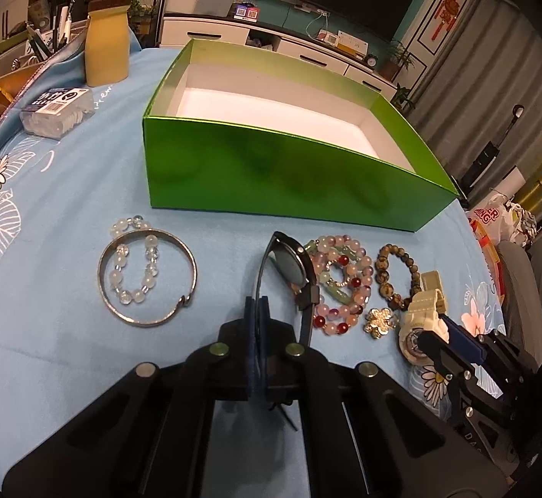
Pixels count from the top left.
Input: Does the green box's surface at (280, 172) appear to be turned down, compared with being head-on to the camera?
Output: Yes.
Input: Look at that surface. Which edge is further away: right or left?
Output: Right.
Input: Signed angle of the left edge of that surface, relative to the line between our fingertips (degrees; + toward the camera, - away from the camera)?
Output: 5
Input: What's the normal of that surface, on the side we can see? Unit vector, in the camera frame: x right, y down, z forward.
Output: x=0.13, y=0.89, z=-0.44
